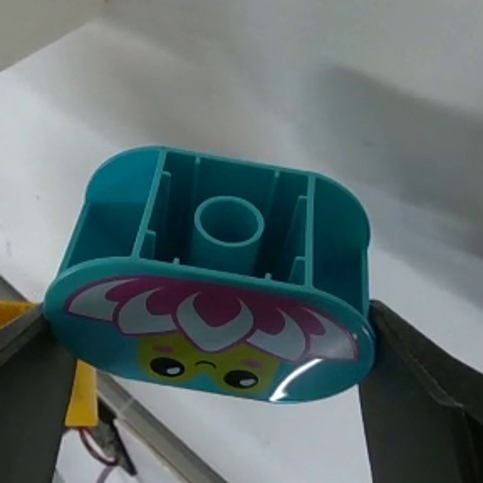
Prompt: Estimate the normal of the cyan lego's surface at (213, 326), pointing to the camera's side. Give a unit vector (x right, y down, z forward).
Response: x=-0.10, y=0.69, z=-0.72

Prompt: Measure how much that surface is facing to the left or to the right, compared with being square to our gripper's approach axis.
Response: 5° to the left

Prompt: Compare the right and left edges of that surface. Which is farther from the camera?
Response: The left edge

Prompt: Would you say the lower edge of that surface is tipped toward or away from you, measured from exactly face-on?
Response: Away from me

